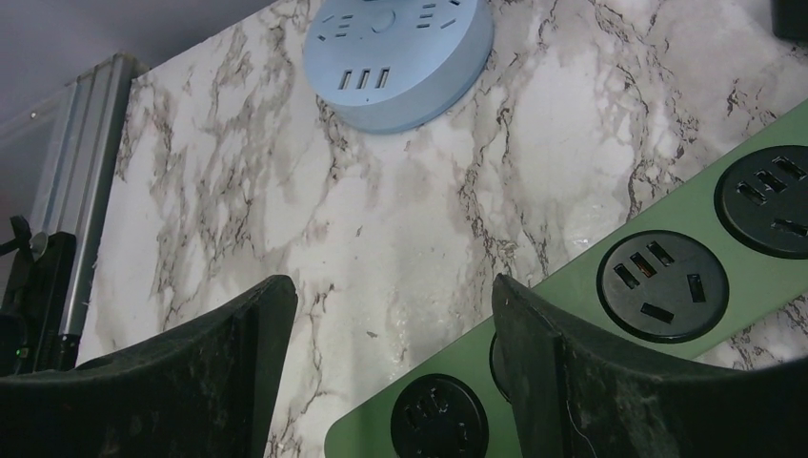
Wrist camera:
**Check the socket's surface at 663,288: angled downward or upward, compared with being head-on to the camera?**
Up.

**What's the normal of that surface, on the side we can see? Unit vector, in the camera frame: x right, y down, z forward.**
x=-0.44, y=-0.34, z=-0.83

